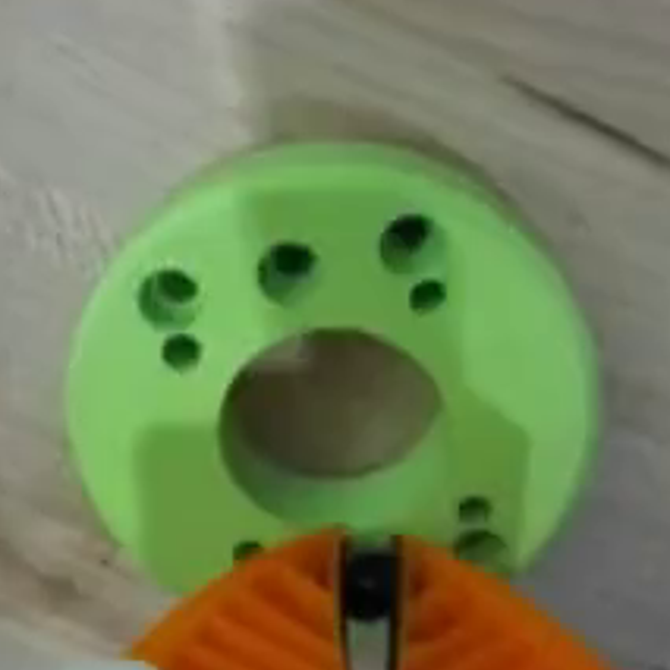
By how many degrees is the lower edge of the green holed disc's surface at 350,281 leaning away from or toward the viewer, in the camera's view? away by 19 degrees
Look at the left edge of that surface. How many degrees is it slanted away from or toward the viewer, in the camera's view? 0 degrees
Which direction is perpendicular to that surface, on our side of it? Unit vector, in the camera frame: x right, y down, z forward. (-0.02, 0.37, -0.93)
